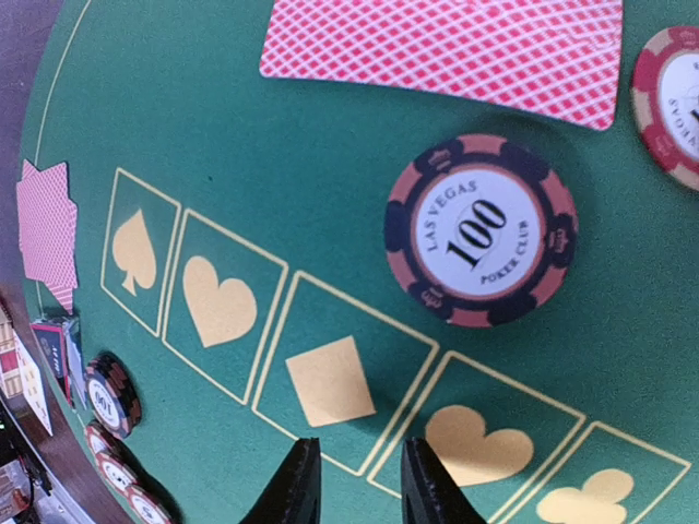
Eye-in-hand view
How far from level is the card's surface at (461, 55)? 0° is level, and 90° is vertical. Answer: 1°
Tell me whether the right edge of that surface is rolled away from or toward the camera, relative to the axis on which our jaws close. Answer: toward the camera
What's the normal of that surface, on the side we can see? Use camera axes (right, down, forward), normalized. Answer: (-0.38, 0.18, -0.90)
